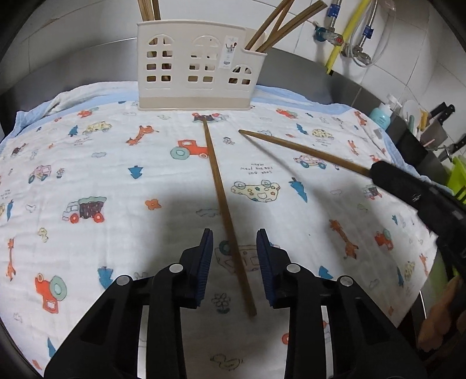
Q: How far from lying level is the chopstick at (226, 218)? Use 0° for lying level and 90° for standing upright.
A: 0 degrees.
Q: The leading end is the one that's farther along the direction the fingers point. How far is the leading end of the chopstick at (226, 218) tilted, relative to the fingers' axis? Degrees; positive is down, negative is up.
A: -39
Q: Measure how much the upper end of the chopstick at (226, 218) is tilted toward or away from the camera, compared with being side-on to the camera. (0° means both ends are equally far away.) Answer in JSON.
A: {"direction": "away", "degrees": 37}
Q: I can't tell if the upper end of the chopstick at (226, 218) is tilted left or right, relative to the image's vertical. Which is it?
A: Left.
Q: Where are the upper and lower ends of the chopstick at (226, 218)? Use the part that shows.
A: (204, 117) and (252, 316)
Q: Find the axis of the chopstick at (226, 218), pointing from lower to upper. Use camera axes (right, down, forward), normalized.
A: [-0.23, -0.79, 0.56]
